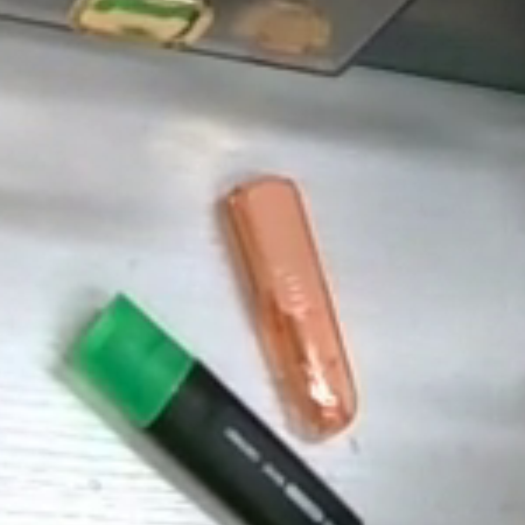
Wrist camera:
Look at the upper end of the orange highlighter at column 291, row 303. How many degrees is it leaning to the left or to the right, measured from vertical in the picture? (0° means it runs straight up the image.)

17° left

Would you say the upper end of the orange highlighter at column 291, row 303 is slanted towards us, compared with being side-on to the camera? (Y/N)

N

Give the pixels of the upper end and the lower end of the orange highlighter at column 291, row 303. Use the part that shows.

column 253, row 179 and column 332, row 436

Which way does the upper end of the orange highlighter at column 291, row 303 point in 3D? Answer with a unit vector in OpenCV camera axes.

x=-0.30, y=-0.94, z=0.18

